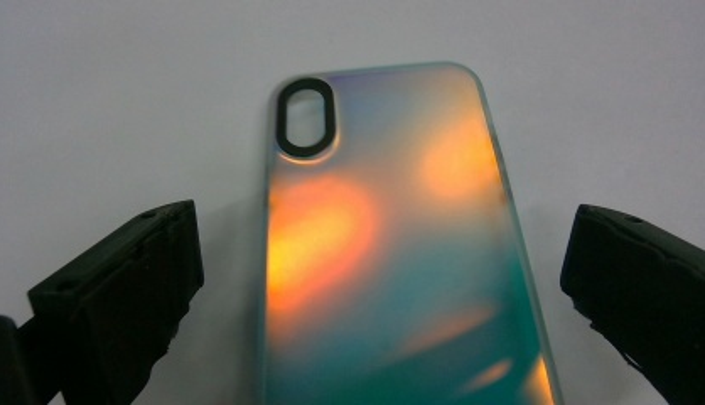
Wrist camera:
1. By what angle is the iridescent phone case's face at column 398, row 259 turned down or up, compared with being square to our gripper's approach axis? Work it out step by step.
Normal (right, down, forward): [-0.04, -0.39, -0.92]
Fingers: [-0.01, -0.32, 0.95]
Result: Up by 41°.
